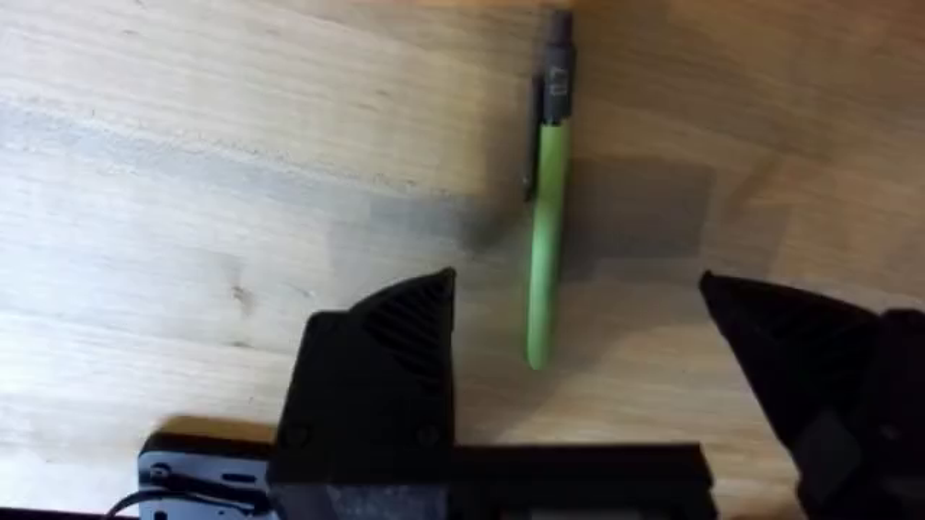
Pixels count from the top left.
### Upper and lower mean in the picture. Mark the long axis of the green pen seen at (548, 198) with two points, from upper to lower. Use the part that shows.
(560, 10) and (538, 369)

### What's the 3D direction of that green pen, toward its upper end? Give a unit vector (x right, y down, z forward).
x=-0.03, y=-0.85, z=-0.52

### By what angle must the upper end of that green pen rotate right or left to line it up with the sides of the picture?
Turn it 3 degrees left

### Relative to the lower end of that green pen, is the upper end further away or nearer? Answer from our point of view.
Nearer

